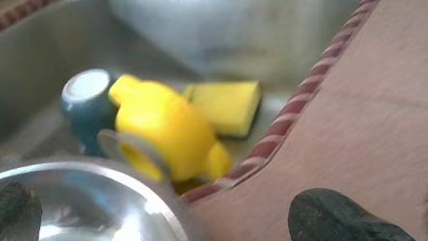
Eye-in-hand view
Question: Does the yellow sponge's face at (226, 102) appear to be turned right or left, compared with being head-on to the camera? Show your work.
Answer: Normal (right, down, forward): x=-0.20, y=-0.70, z=-0.68
Result: Left.

